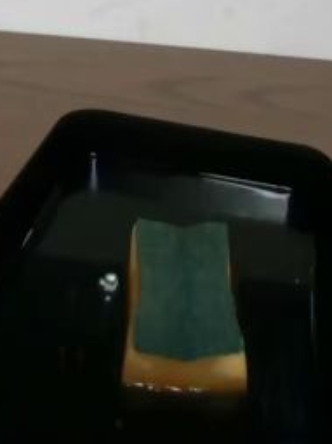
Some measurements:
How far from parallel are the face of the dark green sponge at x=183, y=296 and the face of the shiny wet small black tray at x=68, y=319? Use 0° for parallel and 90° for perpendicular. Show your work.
Normal (right, down, forward): x=0.08, y=-0.73, z=-0.68
Other normal: x=0.08, y=-0.75, z=-0.65
Result: 2°
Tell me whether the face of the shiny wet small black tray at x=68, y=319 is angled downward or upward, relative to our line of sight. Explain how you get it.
Normal (right, down, forward): x=0.08, y=-0.75, z=-0.65
Result: up
